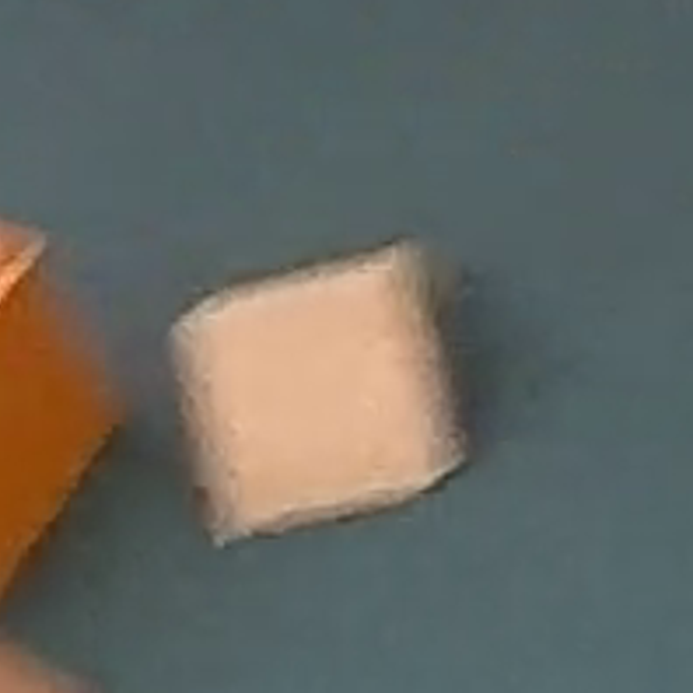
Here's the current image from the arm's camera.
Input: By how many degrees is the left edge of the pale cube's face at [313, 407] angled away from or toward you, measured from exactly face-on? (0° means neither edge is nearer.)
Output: Away from me by 17 degrees.
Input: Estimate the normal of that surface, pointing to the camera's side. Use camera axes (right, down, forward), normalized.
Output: x=-0.28, y=0.05, z=-0.96
